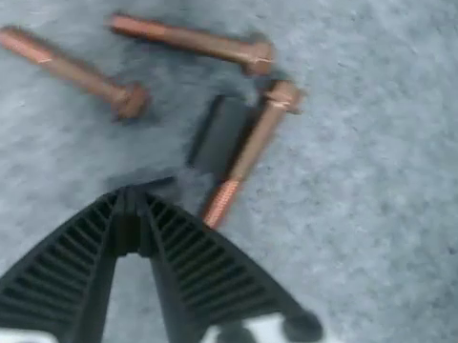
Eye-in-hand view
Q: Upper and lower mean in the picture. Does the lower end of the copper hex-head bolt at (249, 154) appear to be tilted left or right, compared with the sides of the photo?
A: Left.
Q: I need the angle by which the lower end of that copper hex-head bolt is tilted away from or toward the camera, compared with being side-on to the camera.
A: 0°.
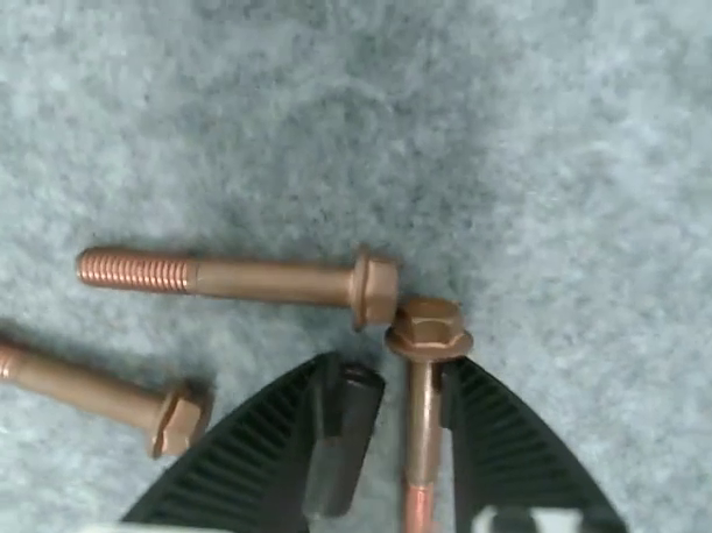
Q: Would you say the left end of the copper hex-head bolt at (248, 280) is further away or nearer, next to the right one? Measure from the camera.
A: Further away.
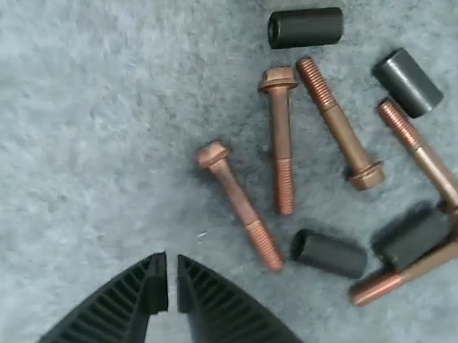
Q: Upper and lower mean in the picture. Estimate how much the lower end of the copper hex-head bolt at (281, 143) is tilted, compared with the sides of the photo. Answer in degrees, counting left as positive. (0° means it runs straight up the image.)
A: -4
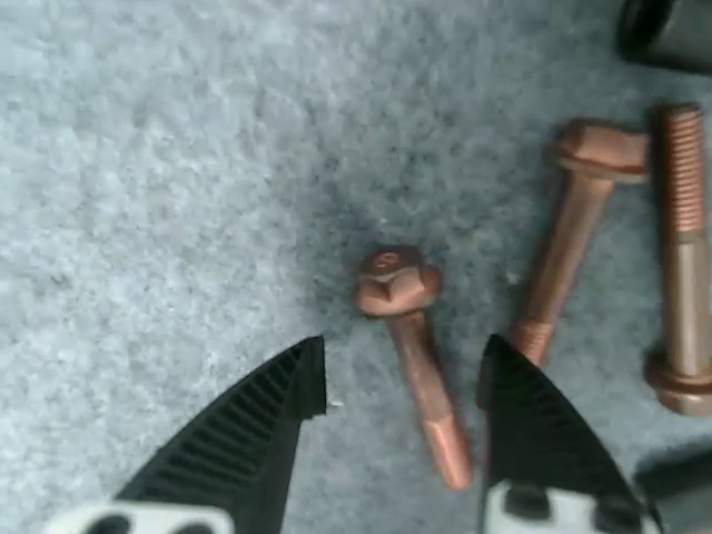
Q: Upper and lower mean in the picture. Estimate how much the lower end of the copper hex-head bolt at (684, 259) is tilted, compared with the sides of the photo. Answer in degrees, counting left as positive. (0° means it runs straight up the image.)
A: -1
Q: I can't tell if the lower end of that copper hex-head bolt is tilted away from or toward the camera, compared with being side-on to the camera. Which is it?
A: Away.
